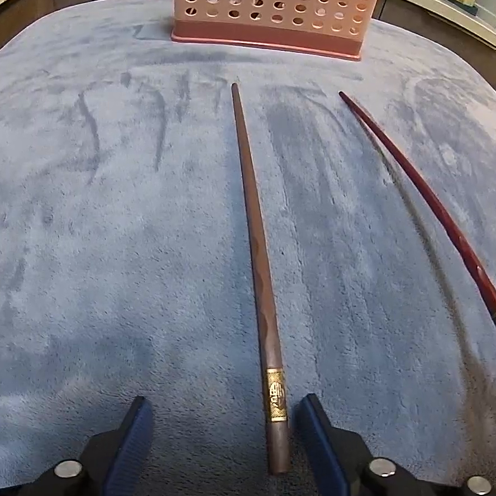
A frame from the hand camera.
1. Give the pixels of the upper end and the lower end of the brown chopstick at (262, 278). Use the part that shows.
(233, 84) and (281, 475)
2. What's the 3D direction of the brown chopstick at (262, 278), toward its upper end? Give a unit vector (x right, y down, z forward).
(-0.09, -0.82, 0.56)
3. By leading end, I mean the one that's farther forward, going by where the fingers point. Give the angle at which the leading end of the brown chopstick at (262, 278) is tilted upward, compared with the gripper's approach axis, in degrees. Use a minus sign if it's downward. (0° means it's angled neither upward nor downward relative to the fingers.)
50
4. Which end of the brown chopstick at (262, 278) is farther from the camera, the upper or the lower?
The upper end.
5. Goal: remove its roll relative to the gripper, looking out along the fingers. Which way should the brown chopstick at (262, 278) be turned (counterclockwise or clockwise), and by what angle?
Turn it 4 degrees clockwise.
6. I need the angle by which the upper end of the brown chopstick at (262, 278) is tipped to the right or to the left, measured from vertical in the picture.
7 degrees to the left.
